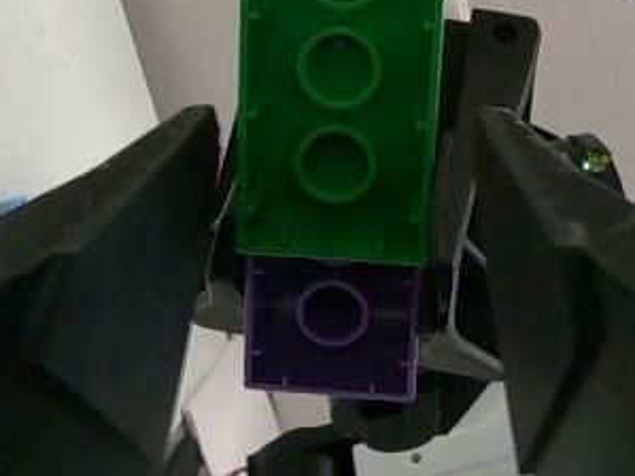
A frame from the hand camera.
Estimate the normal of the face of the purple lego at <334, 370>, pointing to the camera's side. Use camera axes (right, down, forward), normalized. [-0.10, 0.32, -0.94]
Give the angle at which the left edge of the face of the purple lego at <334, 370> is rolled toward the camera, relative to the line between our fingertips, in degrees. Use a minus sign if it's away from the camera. -1
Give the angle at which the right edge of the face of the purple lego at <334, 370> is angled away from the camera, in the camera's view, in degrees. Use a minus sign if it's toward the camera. -5
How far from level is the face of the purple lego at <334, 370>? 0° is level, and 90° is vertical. 90 deg
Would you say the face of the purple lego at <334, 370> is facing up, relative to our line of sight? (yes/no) No
